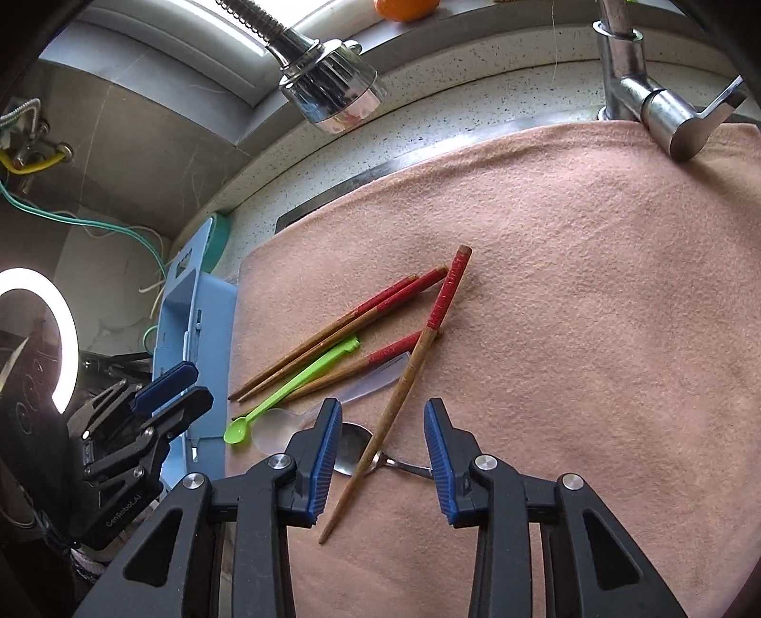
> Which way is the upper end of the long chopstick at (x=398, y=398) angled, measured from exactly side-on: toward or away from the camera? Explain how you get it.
Ends: upper (x=467, y=246); lower (x=320, y=544)
Axis, lower to upper (right, down, forward): (0.40, -0.91, -0.08)
Result: toward
